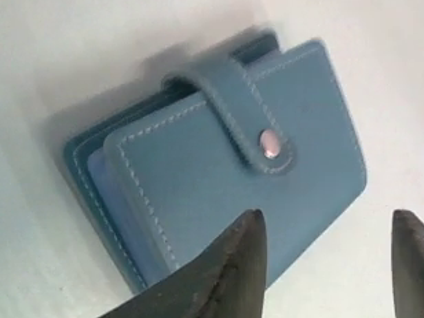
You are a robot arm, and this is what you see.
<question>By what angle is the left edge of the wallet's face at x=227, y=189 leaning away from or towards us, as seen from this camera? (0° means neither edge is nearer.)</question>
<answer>towards us by 41 degrees</answer>
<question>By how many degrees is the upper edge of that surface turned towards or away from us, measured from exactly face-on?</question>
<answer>away from us by 2 degrees</answer>
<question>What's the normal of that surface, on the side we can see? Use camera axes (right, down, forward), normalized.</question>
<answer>[0.64, -0.06, -0.77]</answer>
